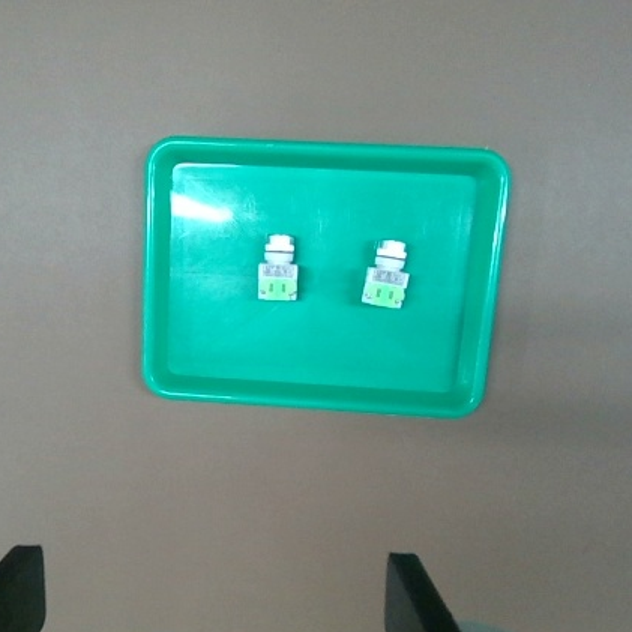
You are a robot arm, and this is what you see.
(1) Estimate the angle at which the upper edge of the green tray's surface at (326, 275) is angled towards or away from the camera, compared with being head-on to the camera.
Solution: towards by 3 degrees
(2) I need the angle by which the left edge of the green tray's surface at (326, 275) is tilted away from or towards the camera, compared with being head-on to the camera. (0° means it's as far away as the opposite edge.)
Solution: towards by 3 degrees
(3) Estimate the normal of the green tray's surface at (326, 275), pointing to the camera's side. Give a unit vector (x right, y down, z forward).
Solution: (0.03, 0.11, -0.99)
